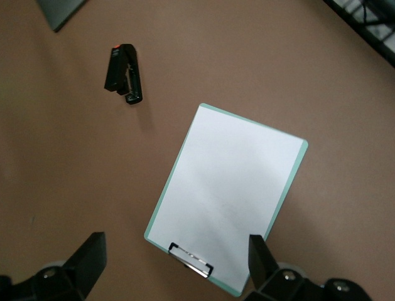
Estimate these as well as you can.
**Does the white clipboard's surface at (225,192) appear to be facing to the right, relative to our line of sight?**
no

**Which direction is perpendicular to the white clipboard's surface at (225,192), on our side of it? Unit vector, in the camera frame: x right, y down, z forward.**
(-0.32, -0.12, -0.94)

